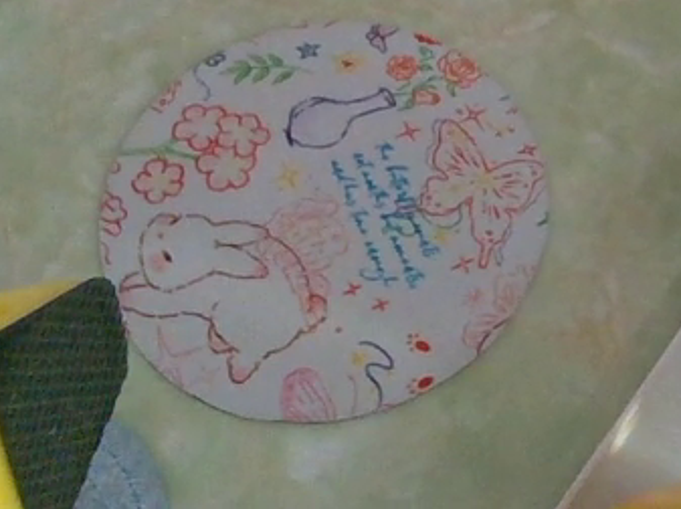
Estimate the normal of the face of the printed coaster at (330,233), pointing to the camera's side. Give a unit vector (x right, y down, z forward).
[0.03, -0.32, -0.95]
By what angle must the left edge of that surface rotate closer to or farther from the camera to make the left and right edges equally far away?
turn it farther from the camera by 1°
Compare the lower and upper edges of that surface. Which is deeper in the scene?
upper
